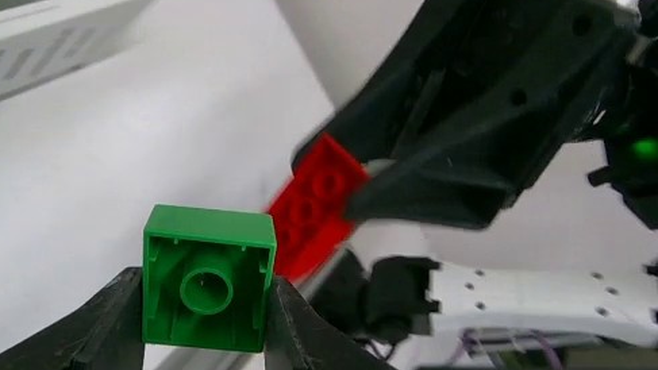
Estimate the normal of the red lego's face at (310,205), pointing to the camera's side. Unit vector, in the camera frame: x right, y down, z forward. x=-0.36, y=-0.17, z=-0.92
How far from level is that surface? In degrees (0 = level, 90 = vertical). 73 degrees
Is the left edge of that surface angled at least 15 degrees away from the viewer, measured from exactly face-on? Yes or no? yes
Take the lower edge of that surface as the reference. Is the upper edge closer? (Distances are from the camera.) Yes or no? no
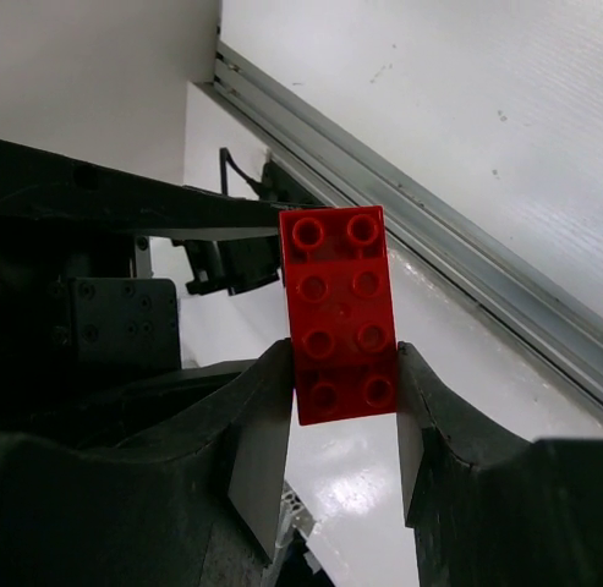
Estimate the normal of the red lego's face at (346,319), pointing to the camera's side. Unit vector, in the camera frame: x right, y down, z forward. x=0.00, y=-0.02, z=-1.00
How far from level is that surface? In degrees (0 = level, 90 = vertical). 59 degrees
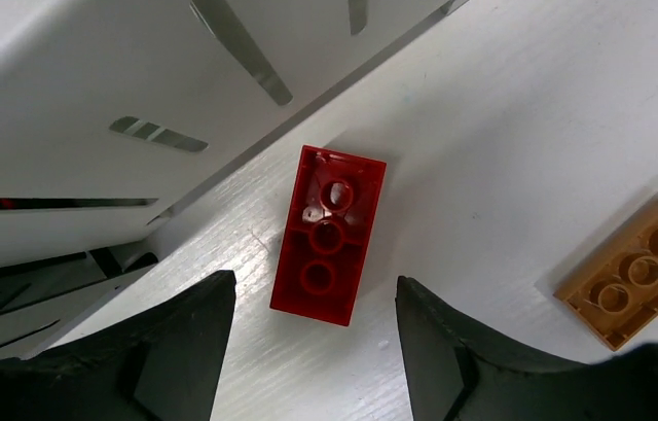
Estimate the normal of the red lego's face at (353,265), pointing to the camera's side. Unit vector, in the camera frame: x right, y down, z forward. x=-0.07, y=0.04, z=-1.00
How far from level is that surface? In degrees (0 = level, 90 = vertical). 1 degree
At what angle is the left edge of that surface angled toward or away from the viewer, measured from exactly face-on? away from the viewer by 1 degree
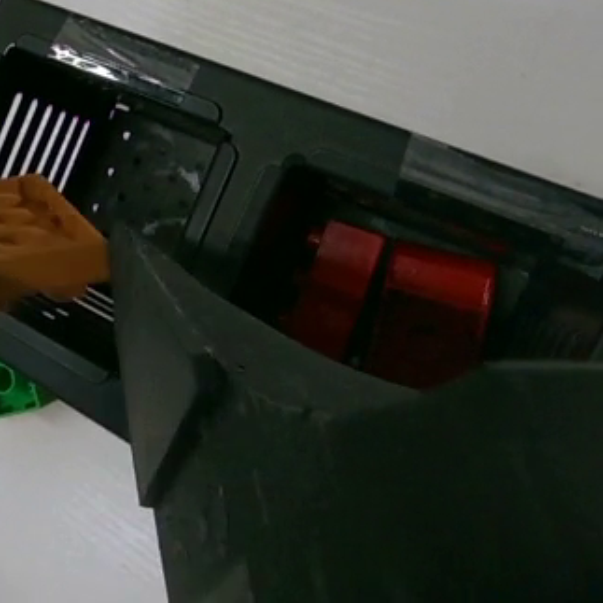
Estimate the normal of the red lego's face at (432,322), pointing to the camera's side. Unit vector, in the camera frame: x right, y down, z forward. x=-0.07, y=0.04, z=-1.00
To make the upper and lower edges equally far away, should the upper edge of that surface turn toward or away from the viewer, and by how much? turn it away from the viewer by 4 degrees
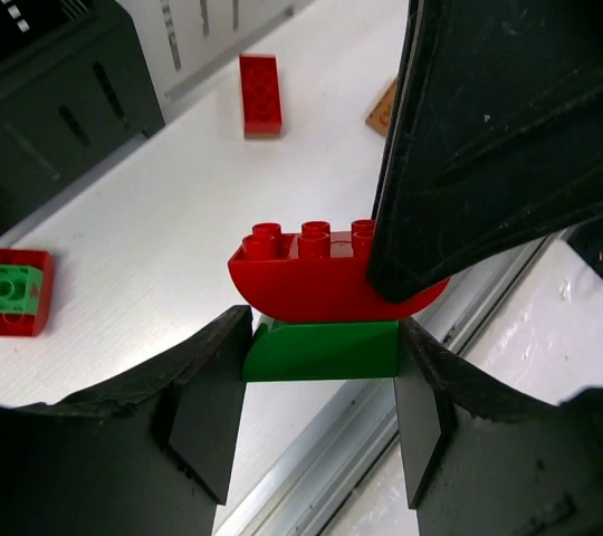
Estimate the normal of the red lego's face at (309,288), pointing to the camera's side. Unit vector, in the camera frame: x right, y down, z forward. x=-0.07, y=0.34, z=-0.94
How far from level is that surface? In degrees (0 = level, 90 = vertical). 34 degrees
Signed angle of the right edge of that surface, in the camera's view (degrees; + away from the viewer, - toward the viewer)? -3
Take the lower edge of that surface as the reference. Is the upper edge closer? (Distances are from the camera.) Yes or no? yes
